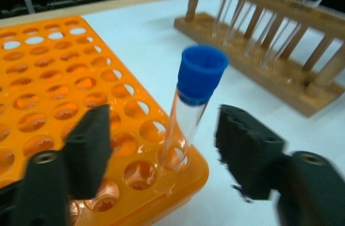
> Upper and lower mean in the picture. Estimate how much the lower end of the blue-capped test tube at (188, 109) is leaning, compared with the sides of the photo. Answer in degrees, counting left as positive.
18
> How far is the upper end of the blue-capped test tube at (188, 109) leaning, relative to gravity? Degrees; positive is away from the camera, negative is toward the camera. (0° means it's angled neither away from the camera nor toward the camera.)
0
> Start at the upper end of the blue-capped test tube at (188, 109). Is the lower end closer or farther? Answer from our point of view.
farther
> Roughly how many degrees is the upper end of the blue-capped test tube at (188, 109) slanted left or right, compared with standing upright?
2 degrees right
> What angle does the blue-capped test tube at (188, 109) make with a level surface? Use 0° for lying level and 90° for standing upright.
88 degrees
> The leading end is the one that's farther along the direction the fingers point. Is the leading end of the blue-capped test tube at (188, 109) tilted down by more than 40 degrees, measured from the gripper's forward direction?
yep
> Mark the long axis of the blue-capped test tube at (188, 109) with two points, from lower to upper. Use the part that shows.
(168, 168) and (209, 46)
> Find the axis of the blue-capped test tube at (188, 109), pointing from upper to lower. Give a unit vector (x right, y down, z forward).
[-0.17, 0.67, 0.72]
